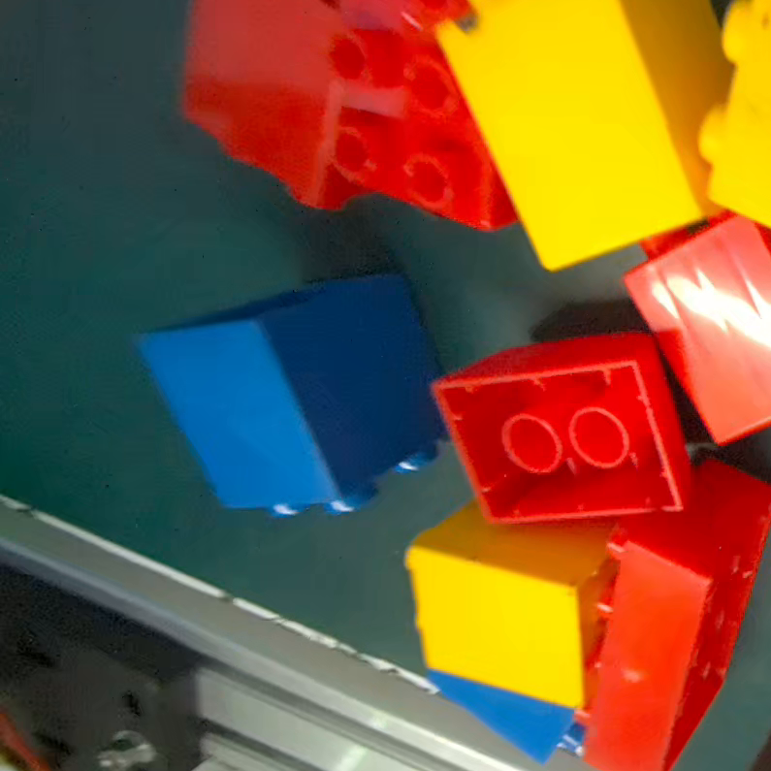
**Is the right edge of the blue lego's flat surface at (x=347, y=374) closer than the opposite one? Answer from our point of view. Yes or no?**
No.

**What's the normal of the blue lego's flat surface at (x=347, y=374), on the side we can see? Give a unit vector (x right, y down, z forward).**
(0.60, -0.09, -0.79)

